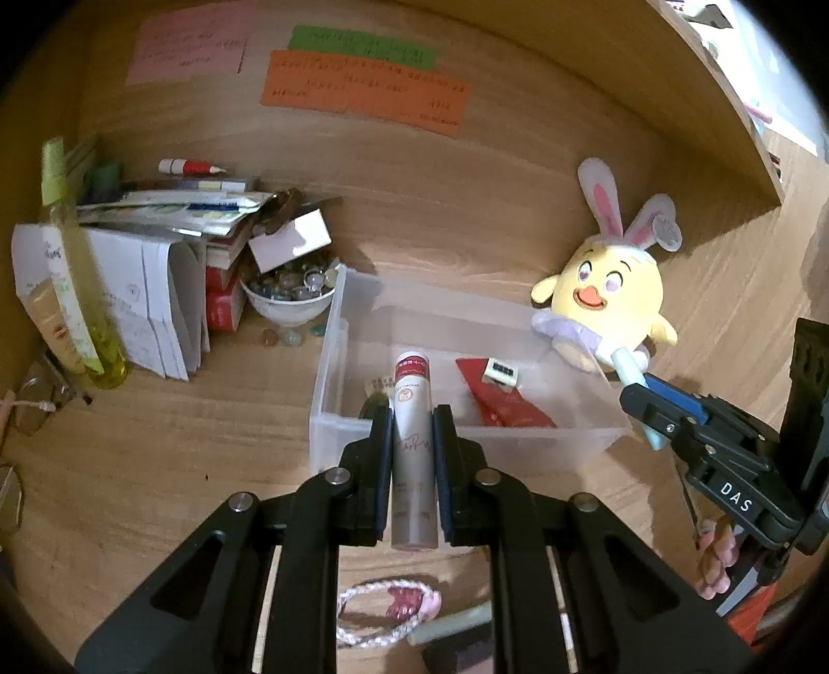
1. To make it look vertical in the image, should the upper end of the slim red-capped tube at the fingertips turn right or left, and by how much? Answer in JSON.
{"turn": "right", "degrees": 1}
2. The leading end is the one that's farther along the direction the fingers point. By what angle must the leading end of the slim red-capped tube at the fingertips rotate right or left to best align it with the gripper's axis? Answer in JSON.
{"turn": "none", "degrees": 0}
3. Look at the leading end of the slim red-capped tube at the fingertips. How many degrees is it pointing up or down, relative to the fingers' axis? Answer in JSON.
{"direction": "up", "degrees": 22}
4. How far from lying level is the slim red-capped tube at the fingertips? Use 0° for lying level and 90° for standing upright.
3 deg
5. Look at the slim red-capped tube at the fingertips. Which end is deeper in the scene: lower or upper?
Upper
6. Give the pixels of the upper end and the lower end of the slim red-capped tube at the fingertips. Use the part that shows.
413,351 and 415,549
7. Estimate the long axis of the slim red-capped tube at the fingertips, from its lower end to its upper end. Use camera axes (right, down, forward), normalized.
[-0.01, -0.61, 0.79]
